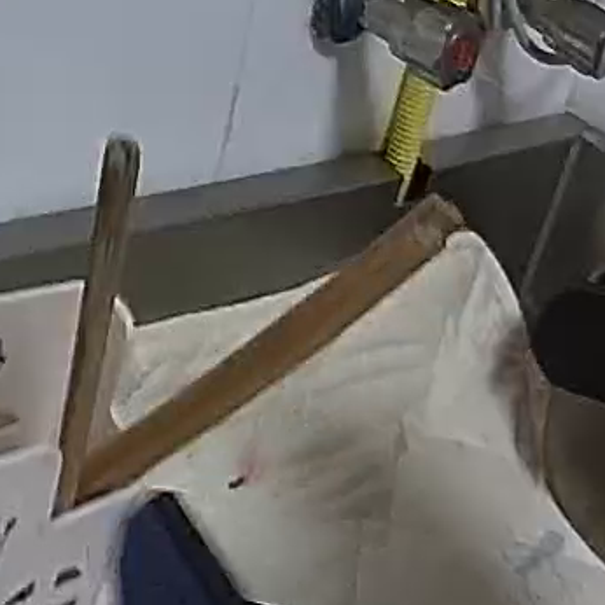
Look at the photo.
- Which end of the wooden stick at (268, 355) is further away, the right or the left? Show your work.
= Ends: right (454, 207); left (73, 493)
Axis, left to right (right, down, forward): (0.71, -0.53, -0.46)
Result: Left
